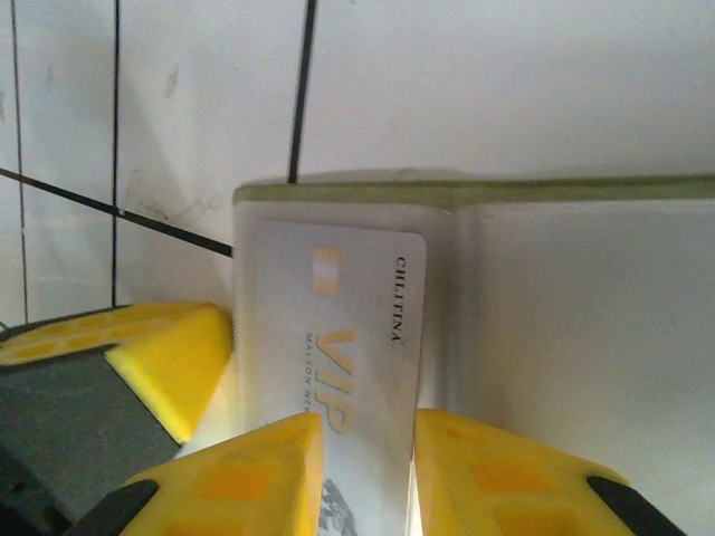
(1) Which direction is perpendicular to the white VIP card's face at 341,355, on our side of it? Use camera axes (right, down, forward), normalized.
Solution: (-0.60, 0.10, -0.79)
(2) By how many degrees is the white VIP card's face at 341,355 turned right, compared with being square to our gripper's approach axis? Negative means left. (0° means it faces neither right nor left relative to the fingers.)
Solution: -38
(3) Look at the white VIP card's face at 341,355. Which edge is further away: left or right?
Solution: The left edge.
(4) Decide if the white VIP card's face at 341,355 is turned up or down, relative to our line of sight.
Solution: Down.
